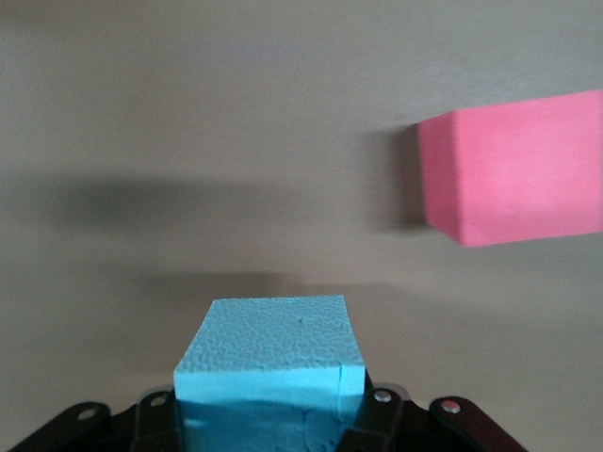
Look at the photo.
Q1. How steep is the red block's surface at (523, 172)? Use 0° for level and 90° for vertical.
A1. 1 degree.

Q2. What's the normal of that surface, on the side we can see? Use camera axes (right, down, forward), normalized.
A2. x=-0.05, y=0.18, z=-0.98

